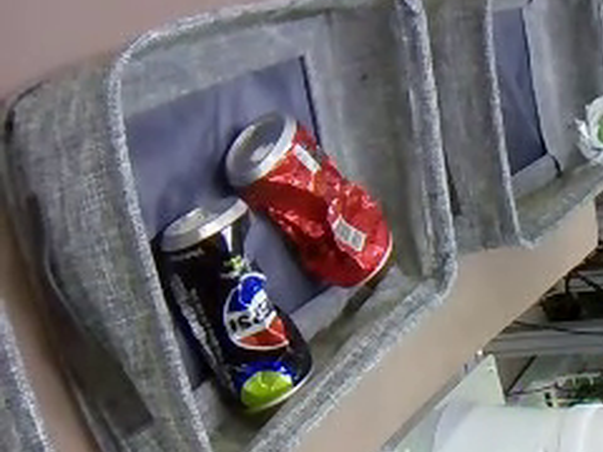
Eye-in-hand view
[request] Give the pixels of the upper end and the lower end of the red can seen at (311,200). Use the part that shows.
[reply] (244,129) and (379,271)
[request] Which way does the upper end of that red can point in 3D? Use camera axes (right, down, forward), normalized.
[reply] x=-0.57, y=-0.54, z=-0.62
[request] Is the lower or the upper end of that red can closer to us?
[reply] The upper end.
